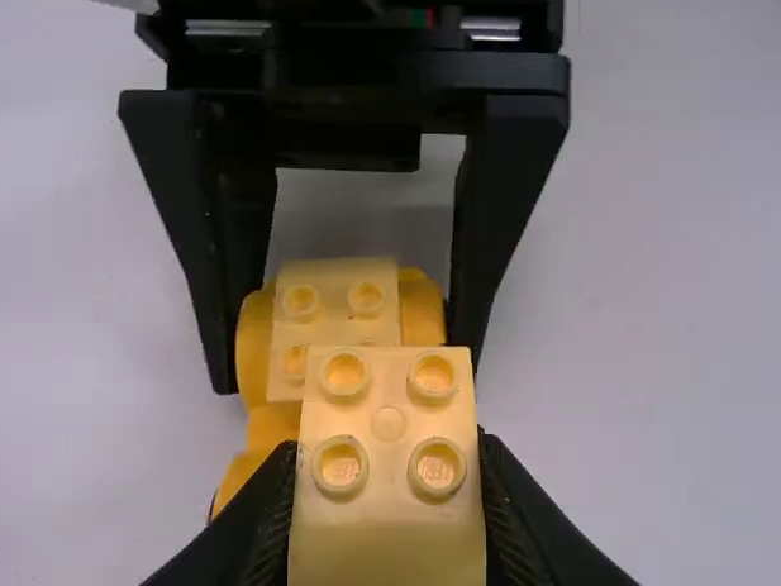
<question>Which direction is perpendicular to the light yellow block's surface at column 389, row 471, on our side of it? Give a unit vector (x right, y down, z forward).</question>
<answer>(-0.03, -0.49, -0.87)</answer>
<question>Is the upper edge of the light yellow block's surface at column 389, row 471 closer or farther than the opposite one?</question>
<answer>Farther</answer>
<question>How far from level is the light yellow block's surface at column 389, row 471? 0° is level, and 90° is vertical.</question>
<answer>1°</answer>
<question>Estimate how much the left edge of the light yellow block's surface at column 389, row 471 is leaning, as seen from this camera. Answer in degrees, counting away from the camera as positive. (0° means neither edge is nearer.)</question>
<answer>2</answer>
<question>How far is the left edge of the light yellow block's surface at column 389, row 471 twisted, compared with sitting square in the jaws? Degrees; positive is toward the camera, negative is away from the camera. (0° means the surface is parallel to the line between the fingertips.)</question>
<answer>-2</answer>
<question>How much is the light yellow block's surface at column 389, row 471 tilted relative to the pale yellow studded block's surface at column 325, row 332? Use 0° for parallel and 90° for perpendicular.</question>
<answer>6°</answer>
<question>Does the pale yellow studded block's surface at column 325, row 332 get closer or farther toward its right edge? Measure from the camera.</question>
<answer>Closer</answer>
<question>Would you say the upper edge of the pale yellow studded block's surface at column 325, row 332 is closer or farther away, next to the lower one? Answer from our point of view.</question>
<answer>Farther away</answer>
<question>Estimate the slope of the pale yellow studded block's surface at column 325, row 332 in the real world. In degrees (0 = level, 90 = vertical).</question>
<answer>6°</answer>
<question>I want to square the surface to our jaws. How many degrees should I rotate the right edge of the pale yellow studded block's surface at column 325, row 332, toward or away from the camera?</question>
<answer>Turn it 7° away from the camera</answer>
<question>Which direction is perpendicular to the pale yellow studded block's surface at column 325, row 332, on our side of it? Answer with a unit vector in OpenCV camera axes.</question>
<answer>(-0.12, -0.43, -0.89)</answer>
